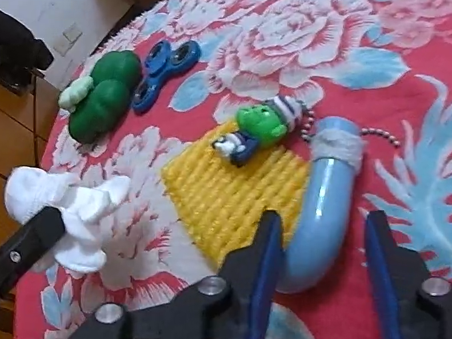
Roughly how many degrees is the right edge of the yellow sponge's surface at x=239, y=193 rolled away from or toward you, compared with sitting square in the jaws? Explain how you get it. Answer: Normal (right, down, forward): x=-0.42, y=-0.55, z=-0.72
Line between the fingertips: x=0.96, y=0.02, z=-0.26
Result: 13 degrees toward.
